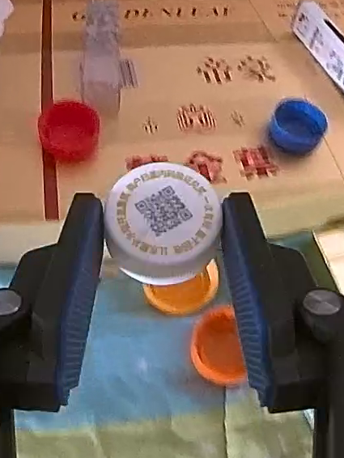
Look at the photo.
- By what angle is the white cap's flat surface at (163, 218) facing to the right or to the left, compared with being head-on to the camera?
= 1° to the left
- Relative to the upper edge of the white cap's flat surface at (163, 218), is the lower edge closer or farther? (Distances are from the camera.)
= Closer
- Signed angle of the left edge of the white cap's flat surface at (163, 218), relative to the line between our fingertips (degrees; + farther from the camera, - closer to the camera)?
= 1
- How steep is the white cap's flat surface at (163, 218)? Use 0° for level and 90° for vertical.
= 13°
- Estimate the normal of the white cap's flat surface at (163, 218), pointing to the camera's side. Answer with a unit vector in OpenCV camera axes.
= x=0.01, y=-0.35, z=-0.94
